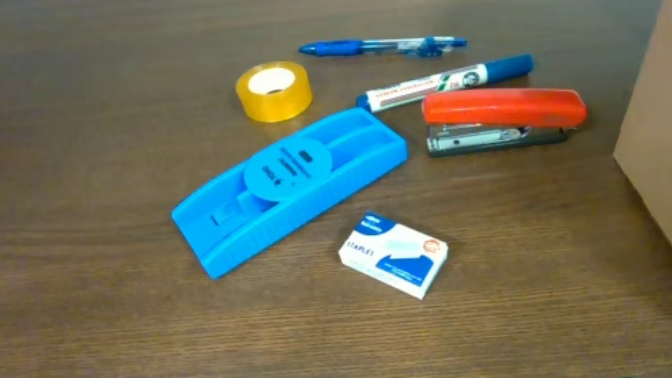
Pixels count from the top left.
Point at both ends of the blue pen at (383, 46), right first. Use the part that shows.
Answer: (467, 45) and (299, 49)
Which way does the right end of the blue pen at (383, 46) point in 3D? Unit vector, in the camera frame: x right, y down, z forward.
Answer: [0.97, 0.00, -0.23]
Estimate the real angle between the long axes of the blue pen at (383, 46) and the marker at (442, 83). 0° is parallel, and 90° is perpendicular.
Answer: 22 degrees
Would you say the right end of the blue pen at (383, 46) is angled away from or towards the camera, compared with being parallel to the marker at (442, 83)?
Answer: Towards the camera
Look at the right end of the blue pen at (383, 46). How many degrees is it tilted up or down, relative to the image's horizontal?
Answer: Up by 1 degree
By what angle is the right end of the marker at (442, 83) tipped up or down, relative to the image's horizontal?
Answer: Up by 14 degrees
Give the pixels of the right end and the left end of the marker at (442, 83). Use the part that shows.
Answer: (532, 61) and (357, 105)
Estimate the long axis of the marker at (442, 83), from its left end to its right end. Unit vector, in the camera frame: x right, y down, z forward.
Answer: [0.96, -0.27, 0.04]
